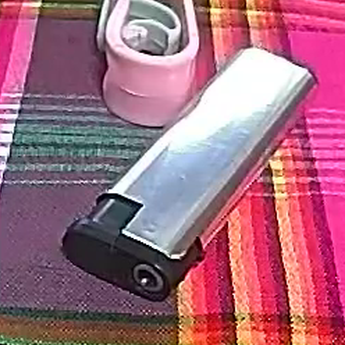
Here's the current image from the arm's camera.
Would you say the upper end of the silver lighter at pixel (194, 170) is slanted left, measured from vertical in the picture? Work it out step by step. Ends: upper (288, 53); lower (100, 286)
Result: nope
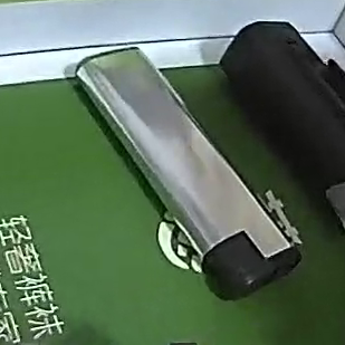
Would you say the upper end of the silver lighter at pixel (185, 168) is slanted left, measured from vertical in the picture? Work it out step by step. Ends: upper (102, 47); lower (266, 290)
Result: yep
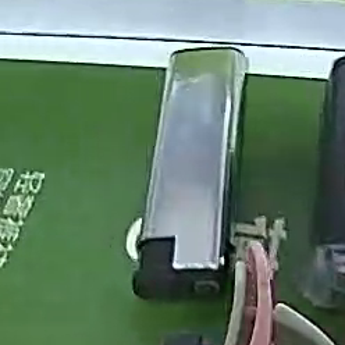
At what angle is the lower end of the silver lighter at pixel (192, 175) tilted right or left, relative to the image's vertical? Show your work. Ends: lower (175, 304); upper (210, 45)
Result: 8 degrees left
